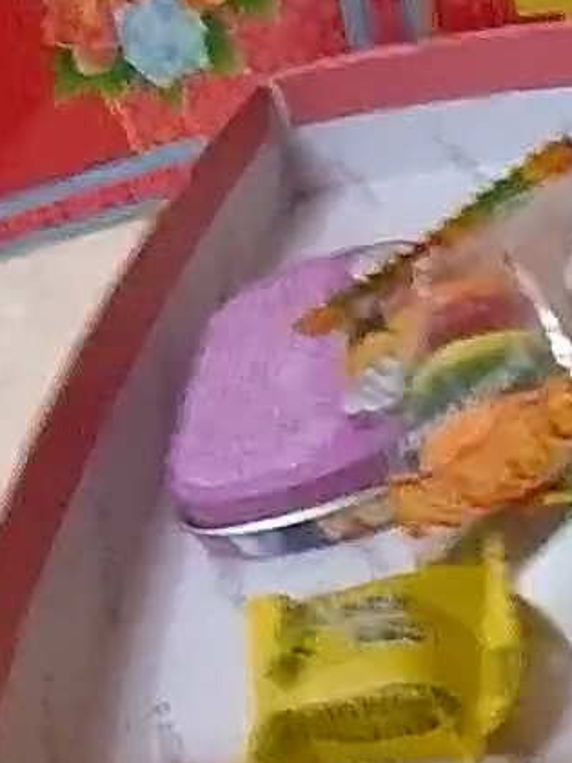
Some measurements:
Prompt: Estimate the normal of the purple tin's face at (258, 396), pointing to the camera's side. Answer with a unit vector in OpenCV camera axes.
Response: (-0.41, -0.70, -0.59)

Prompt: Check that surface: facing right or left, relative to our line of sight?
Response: left

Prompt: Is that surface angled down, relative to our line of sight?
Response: no

